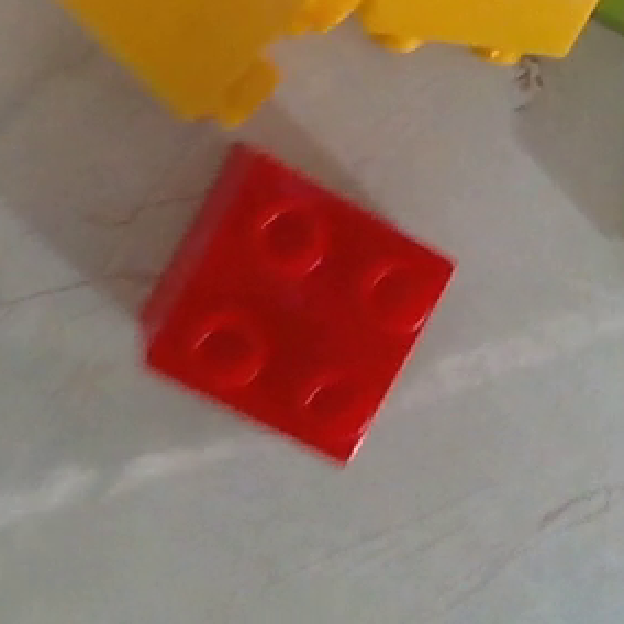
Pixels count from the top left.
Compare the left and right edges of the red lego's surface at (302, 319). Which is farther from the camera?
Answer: Right
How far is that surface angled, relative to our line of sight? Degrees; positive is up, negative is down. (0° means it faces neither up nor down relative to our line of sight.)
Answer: -17
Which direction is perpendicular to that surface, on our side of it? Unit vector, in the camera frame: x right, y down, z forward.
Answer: x=0.20, y=0.28, z=-0.94
